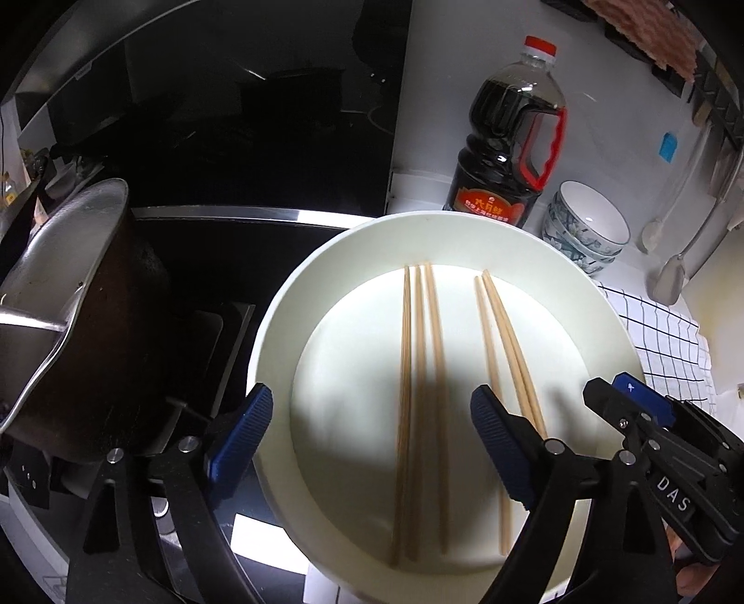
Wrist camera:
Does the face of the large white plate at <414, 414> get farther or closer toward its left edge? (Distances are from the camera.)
closer
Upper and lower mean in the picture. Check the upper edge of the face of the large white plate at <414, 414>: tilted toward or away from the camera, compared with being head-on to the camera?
away from the camera
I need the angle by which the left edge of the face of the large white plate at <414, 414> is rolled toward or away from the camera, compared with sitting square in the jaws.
toward the camera by 4°
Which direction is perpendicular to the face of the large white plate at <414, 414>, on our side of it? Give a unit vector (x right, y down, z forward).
[0.08, -0.59, -0.80]
